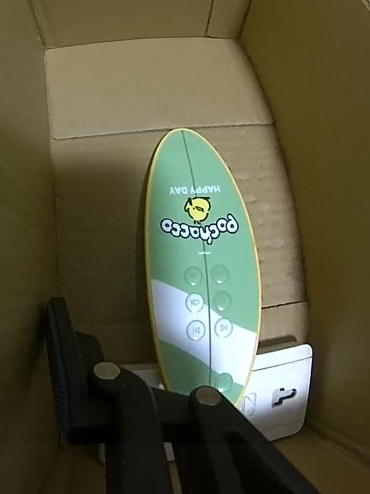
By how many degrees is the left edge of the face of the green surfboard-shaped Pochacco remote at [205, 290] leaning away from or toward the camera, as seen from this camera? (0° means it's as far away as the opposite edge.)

toward the camera by 15°

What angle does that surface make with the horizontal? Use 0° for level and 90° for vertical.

3°

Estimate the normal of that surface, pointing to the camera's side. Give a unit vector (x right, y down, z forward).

(0.20, -0.22, -0.95)

